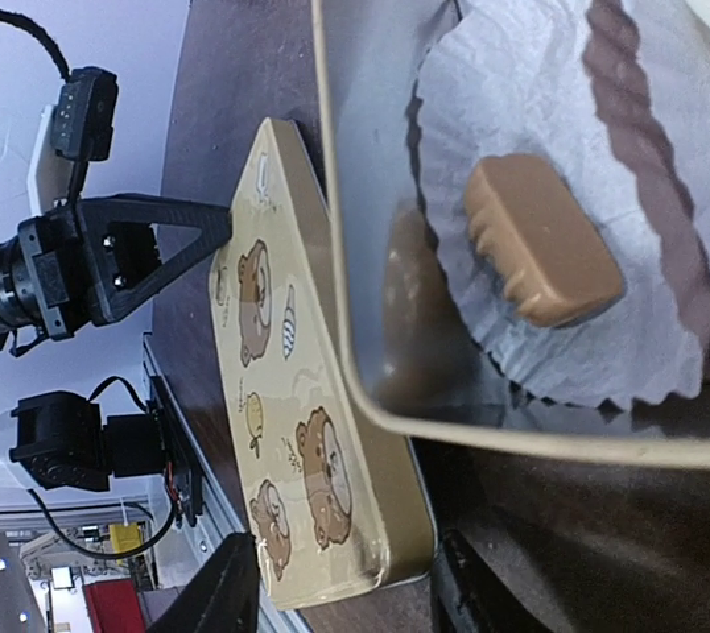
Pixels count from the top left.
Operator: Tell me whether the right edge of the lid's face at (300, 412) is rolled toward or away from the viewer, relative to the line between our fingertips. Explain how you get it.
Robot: Normal (right, down, forward): (-0.86, -0.05, -0.51)
Line between the fingertips: (1.00, -0.02, 0.03)
Result: Toward
